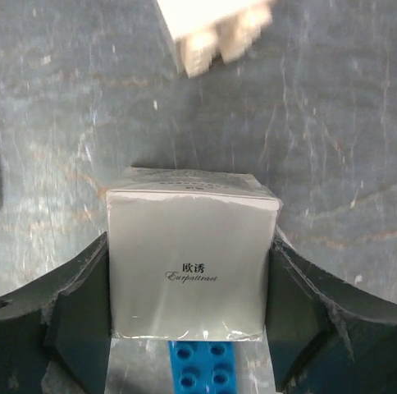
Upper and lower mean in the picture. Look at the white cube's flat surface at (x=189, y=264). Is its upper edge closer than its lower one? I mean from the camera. yes
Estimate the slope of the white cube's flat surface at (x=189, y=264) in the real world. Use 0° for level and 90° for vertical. 3 degrees
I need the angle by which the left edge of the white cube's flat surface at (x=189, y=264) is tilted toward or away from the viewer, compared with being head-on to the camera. toward by 3 degrees
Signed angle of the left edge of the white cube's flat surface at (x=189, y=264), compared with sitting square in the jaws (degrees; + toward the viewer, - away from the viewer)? 3
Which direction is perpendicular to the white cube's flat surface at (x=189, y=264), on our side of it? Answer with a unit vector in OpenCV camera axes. [0.07, 0.24, -0.97]
